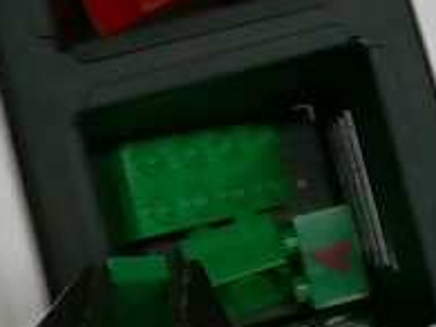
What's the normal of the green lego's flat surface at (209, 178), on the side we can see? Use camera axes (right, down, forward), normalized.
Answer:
(0.47, -0.22, -0.85)
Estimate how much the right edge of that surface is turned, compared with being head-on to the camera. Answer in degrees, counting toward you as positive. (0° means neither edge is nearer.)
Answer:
-28
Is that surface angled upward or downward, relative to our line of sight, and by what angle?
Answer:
Up by 14°
